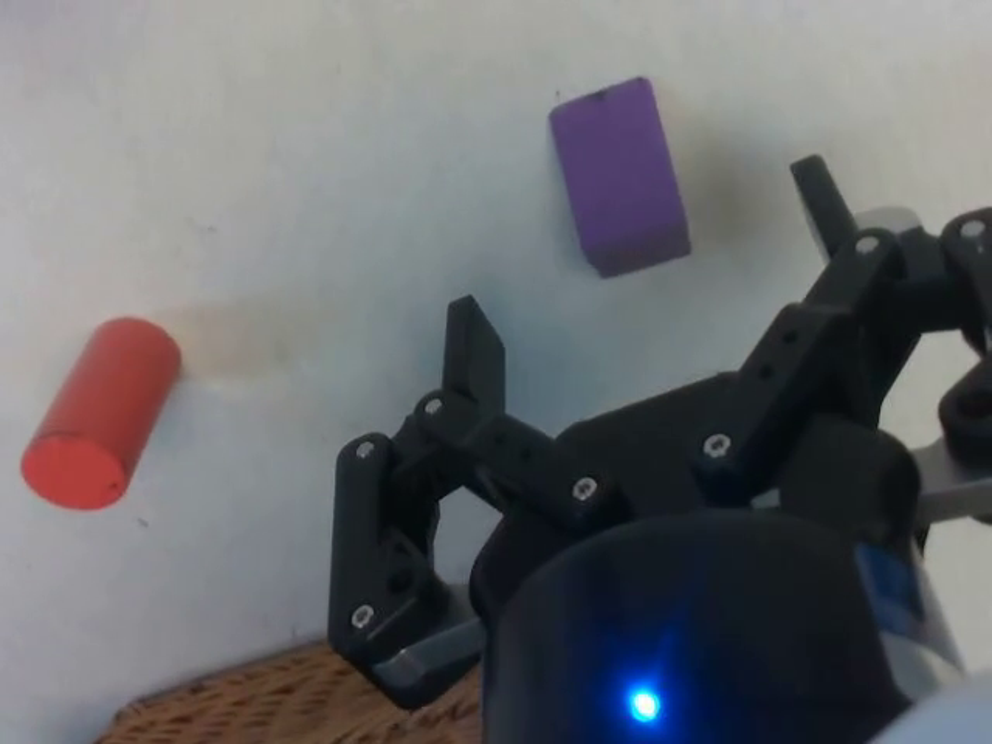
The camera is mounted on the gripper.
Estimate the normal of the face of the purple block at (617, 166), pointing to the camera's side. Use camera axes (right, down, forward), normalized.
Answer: x=-0.30, y=0.04, z=-0.95
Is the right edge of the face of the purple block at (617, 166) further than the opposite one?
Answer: No
